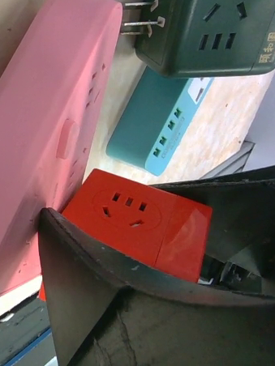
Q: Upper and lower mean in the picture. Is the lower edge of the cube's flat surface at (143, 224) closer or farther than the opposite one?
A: Closer
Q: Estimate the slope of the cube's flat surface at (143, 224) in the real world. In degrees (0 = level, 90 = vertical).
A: 83 degrees
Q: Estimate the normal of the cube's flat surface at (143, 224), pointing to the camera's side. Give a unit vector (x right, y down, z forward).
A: [0.24, -0.72, -0.65]
